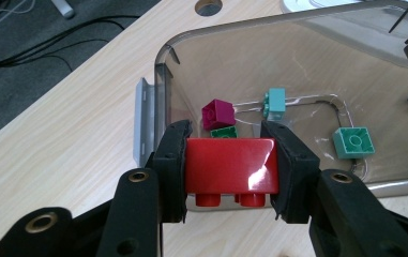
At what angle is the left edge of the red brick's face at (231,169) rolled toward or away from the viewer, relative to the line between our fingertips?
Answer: 0°
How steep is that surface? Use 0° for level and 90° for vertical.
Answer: 10°
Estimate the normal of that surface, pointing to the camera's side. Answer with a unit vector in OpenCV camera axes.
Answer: [-0.01, -0.30, -0.95]
